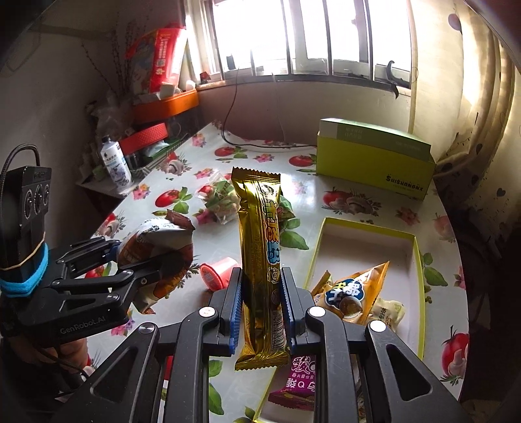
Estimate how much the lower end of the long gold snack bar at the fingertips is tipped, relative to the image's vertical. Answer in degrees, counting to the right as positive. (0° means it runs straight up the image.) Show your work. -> Ends: lower 264,370; upper 257,166
Result: 2
